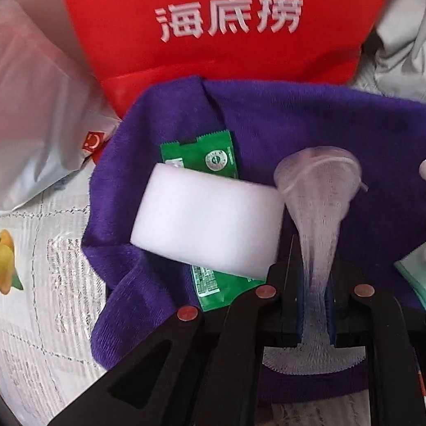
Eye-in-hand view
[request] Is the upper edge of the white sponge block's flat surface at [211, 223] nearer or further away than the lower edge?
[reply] Further away.
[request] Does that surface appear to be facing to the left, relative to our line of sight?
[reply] Yes.
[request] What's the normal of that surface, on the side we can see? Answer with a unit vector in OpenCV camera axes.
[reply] (-0.15, -0.28, -0.95)
